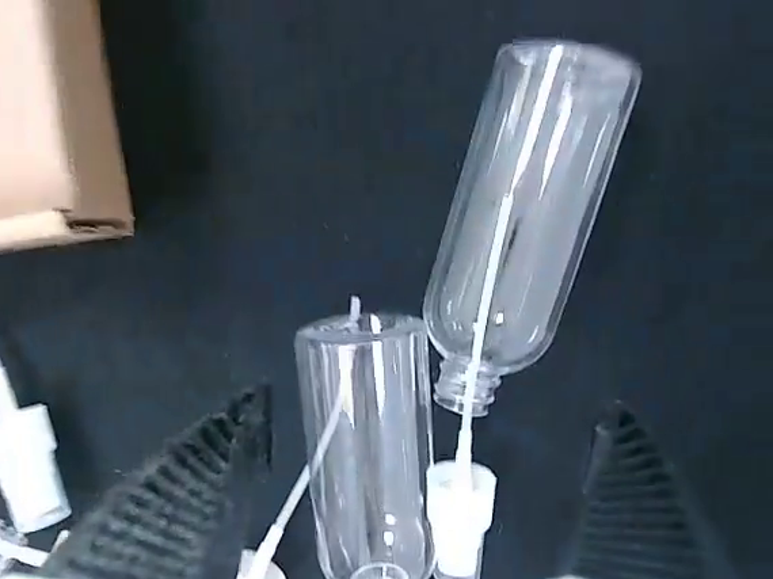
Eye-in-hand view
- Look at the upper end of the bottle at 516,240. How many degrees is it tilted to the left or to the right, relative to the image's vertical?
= 19 deg right
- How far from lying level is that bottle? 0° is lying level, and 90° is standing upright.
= 1 deg
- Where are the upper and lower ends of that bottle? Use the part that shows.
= 584,44 and 457,413
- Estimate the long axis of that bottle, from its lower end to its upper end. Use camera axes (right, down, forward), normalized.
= x=0.29, y=-0.95, z=-0.11
